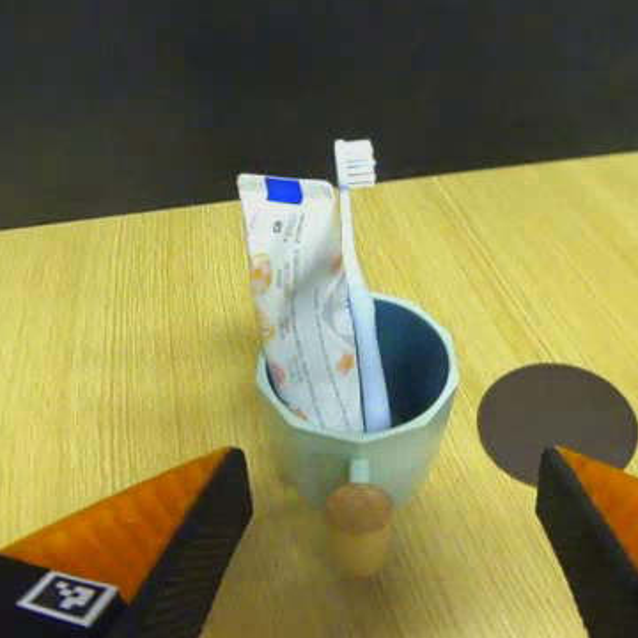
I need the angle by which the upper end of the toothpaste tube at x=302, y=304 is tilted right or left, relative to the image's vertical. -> 10° left
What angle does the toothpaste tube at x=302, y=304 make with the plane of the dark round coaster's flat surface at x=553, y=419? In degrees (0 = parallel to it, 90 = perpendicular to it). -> 62°
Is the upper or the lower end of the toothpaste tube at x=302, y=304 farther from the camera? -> lower
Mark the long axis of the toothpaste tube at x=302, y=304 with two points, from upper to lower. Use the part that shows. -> x=282, y=169 and x=327, y=438
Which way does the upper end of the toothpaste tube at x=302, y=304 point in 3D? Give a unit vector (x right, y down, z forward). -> [-0.12, -0.91, -0.41]
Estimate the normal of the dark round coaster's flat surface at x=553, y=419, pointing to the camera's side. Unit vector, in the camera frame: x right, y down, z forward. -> [-0.03, -0.61, -0.79]
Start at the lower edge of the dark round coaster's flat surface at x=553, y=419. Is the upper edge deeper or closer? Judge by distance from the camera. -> deeper
